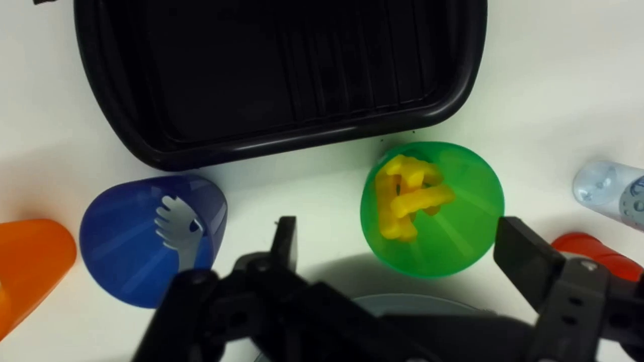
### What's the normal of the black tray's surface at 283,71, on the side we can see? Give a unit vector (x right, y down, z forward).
x=-0.05, y=0.21, z=-0.98

